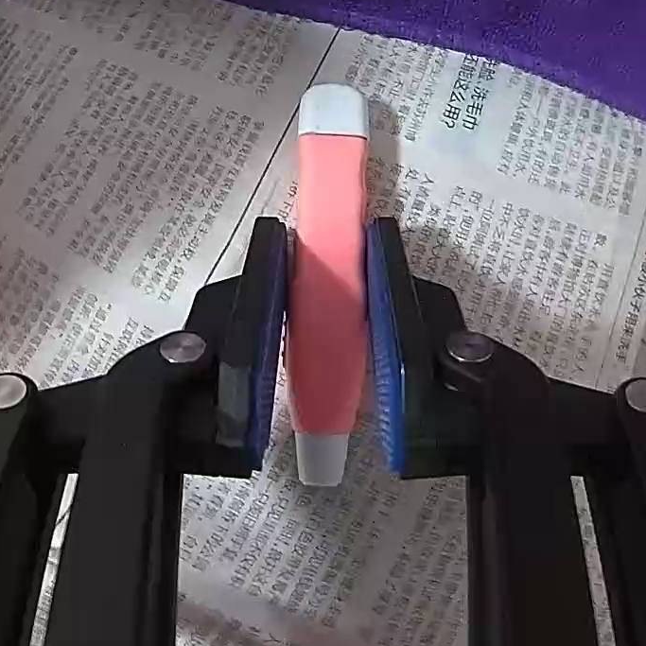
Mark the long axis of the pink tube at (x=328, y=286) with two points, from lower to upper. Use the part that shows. (x=322, y=486) and (x=334, y=84)
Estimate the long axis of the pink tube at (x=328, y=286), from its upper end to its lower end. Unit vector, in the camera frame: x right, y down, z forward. [-0.03, 1.00, -0.09]
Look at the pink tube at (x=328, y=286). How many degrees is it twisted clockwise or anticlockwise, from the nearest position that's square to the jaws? 2° clockwise
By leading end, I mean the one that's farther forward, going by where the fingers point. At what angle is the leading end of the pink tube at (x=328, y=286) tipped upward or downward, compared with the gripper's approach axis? 47° up
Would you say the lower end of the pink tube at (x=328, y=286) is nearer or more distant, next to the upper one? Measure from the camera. Nearer
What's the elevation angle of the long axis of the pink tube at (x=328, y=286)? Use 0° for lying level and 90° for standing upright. 0°
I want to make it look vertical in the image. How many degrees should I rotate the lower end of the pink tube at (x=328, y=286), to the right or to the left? Turn it 2° right
